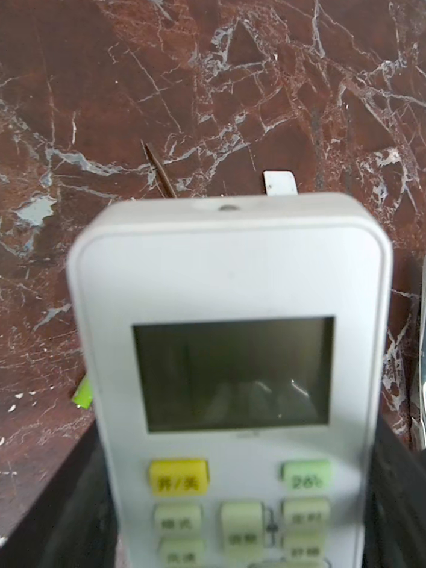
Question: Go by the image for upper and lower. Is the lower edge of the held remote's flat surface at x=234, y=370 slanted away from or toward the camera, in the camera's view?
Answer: Away

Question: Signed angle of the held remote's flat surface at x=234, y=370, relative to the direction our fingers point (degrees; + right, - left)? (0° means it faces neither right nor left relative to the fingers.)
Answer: 1

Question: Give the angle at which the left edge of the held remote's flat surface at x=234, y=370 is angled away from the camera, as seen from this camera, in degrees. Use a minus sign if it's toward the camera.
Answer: 0

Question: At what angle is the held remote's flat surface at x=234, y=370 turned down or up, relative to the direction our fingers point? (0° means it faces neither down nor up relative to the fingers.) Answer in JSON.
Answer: {"direction": "up", "degrees": 7}

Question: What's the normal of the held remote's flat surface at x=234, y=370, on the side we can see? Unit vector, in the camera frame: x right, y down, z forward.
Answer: (-0.04, 0.49, -0.87)

